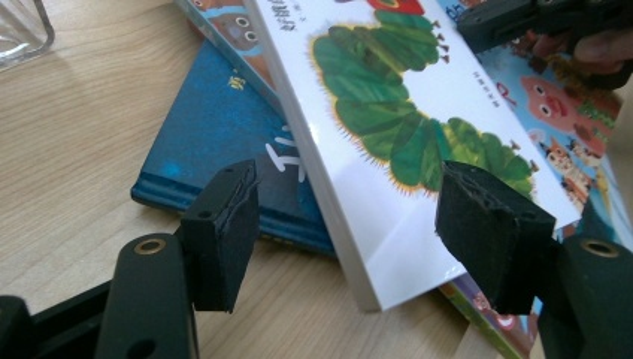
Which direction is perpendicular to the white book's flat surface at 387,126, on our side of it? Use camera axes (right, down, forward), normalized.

[0.33, -0.41, -0.85]

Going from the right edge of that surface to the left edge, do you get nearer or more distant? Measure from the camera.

Nearer.

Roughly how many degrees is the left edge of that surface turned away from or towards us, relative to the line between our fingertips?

Towards by 19 degrees.

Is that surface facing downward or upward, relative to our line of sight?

Up.

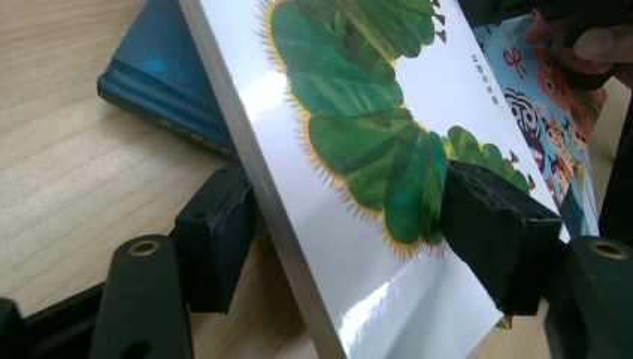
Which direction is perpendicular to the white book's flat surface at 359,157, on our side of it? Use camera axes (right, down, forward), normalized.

[0.48, -0.23, -0.85]

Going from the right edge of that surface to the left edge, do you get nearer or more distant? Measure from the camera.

Nearer.

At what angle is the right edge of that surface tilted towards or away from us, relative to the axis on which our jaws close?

Away by 28 degrees.

